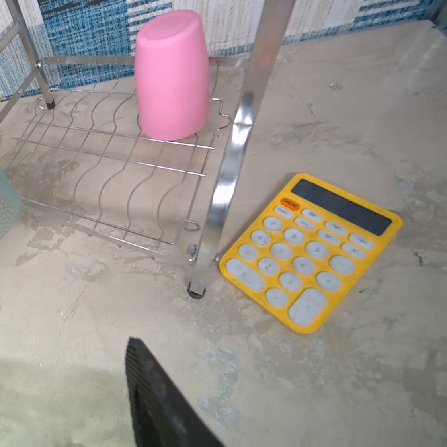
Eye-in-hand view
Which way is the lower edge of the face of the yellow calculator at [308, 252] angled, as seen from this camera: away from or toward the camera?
toward

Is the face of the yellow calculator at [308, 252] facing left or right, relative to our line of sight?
right

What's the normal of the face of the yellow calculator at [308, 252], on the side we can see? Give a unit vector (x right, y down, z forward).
[0.12, -0.44, -0.89]

